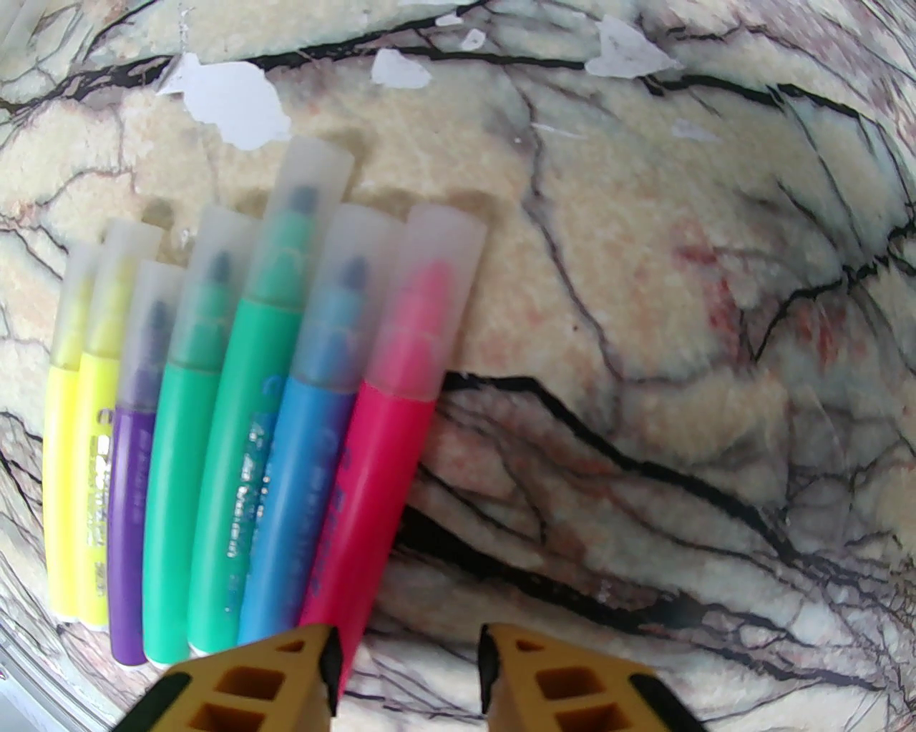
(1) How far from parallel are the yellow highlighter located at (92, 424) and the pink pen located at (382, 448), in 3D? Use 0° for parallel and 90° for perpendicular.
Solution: 3 degrees
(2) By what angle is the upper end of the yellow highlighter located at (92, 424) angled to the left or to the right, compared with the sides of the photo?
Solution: 4 degrees to the right
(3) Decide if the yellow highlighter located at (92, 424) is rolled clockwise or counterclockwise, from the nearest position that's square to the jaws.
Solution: clockwise
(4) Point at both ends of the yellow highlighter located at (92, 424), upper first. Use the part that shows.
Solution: (129, 220) and (98, 629)
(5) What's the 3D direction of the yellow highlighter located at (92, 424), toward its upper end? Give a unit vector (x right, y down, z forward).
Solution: x=0.27, y=-0.96, z=-0.07
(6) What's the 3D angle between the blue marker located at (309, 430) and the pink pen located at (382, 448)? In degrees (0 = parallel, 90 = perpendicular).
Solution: 2 degrees
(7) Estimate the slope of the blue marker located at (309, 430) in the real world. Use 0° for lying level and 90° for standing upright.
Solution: 6 degrees
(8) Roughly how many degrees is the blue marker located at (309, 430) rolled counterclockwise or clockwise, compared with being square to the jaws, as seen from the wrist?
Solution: 18 degrees clockwise
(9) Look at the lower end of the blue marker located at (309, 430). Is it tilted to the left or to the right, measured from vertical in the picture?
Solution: to the left
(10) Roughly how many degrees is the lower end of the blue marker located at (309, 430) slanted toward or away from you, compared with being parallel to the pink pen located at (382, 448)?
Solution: 2 degrees toward me
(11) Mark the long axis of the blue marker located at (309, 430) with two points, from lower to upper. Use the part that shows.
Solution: (262, 649) and (371, 209)
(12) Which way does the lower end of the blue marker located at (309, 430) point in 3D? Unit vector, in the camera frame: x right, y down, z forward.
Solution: x=-0.27, y=0.96, z=-0.01
